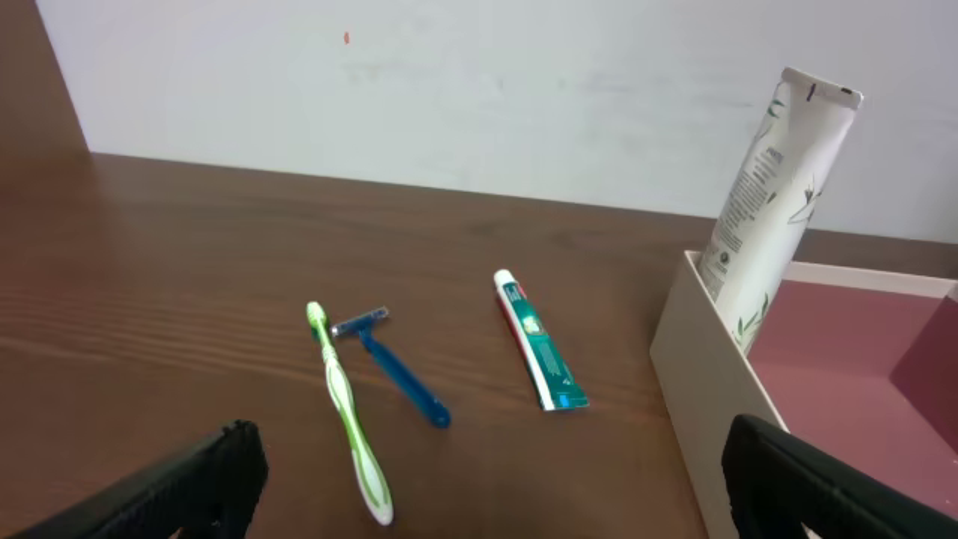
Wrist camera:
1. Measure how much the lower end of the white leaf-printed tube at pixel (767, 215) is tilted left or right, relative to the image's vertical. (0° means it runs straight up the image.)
Left by 23 degrees
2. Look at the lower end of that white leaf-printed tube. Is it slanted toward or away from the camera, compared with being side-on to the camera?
Away
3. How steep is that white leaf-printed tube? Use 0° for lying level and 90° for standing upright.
84 degrees
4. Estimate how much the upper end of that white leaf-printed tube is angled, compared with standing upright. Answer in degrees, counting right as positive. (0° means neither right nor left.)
0
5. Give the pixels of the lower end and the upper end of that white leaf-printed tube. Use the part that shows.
(714, 338) and (828, 74)
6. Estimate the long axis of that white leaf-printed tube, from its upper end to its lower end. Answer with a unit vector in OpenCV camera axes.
x=-0.14, y=0.88, z=0.45
